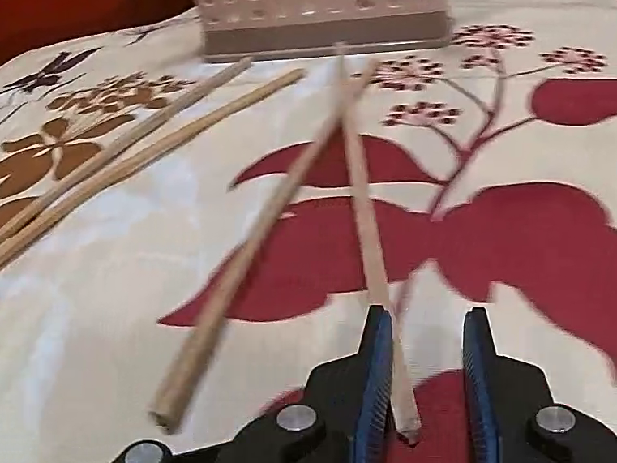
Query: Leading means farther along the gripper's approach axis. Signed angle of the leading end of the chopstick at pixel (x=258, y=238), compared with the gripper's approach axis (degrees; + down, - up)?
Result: -23
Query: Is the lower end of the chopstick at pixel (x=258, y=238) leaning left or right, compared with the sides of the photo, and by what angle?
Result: Left by 31 degrees
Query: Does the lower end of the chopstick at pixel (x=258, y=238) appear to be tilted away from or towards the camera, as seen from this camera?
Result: Towards
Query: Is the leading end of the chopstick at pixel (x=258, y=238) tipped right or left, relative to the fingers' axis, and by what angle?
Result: Right by 10 degrees
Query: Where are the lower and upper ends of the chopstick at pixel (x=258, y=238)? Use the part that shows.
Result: (x=156, y=424) and (x=375, y=58)
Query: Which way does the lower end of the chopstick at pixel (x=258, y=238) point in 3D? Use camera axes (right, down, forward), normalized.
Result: x=-0.34, y=0.65, z=-0.69
